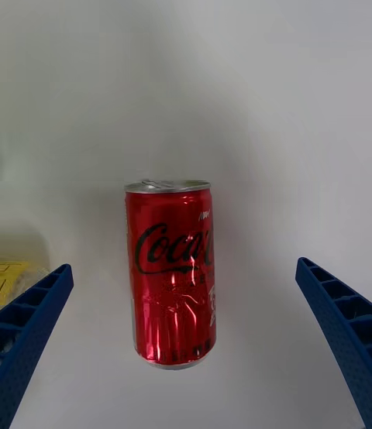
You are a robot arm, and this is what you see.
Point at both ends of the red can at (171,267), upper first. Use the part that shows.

(169,180) and (173,368)

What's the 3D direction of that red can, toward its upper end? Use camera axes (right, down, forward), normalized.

[-0.02, -0.99, -0.16]

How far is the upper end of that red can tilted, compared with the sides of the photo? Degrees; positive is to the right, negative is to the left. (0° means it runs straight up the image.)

-1

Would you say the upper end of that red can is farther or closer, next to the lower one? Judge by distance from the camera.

Closer.

